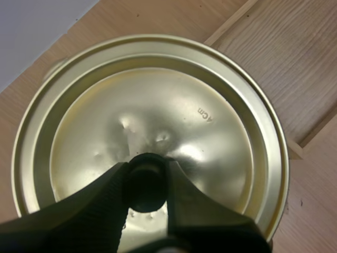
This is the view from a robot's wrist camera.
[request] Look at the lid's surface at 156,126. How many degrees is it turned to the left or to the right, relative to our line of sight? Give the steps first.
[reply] Normal (right, down, forward): x=-0.03, y=0.03, z=-1.00
Result: left by 5 degrees
